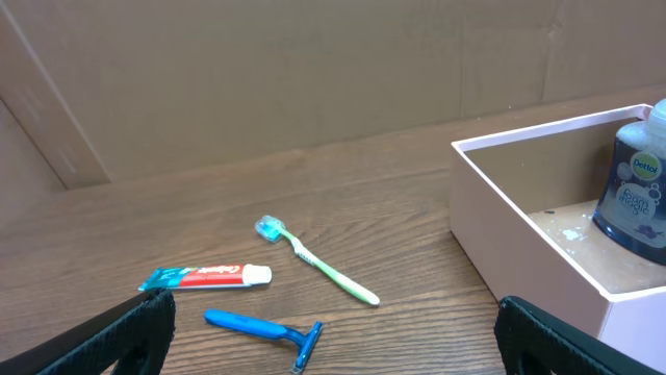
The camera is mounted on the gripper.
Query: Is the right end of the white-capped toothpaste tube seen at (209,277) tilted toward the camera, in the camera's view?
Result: yes
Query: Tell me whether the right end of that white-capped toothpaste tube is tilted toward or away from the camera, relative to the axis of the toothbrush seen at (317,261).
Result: away
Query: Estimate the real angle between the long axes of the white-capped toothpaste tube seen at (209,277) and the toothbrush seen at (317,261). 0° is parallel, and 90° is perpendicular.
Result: 41 degrees
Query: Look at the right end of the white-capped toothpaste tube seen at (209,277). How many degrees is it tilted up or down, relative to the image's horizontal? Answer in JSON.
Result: {"direction": "up", "degrees": 3}
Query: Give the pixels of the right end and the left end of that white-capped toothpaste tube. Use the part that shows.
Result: (271,274) and (139,280)
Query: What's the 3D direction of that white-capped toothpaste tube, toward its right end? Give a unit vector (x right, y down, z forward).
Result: x=0.96, y=-0.11, z=-0.26
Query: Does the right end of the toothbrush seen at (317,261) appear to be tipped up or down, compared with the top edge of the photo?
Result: down
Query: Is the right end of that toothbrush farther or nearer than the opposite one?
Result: nearer
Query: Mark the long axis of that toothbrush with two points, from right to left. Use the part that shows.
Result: (376,307) and (260,218)
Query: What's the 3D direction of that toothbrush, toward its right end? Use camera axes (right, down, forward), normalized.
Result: x=0.63, y=0.30, z=-0.72
